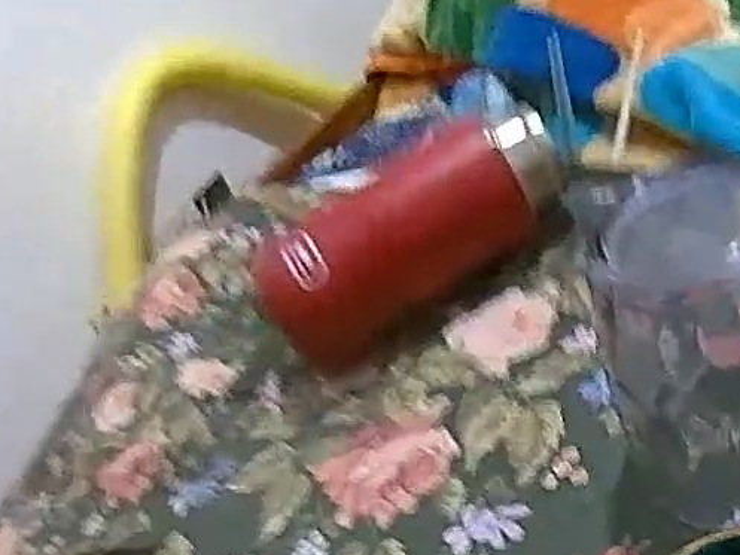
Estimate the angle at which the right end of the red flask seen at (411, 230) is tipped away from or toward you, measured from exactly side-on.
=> 3 degrees away.
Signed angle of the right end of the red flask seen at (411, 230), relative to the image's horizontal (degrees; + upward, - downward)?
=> 36
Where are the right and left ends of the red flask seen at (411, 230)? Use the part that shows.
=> (550, 136) and (279, 333)
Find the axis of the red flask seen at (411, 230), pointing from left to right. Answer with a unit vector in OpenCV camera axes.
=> [0.80, -0.59, -0.01]
